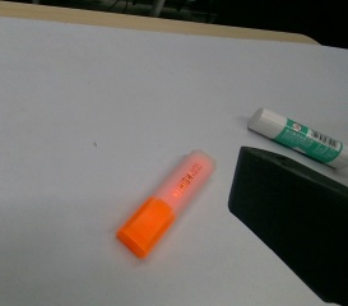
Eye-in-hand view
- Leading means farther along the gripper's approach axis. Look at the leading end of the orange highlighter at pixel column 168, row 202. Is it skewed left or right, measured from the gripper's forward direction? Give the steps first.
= Ends: upper column 207, row 154; lower column 129, row 248
Axis, lower to upper (right, down, forward): (0.44, -0.47, 0.76)
Fingers: (-0.31, -0.30, 0.90)
Result: right
